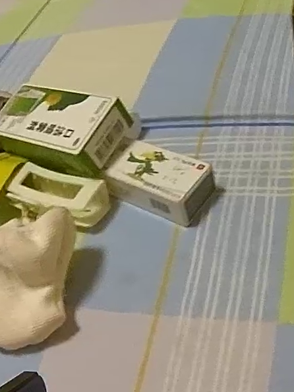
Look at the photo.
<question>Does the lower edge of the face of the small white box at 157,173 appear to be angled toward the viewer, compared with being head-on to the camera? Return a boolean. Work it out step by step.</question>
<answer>Normal (right, down, forward): x=-0.28, y=-0.65, z=-0.70
Result: True</answer>
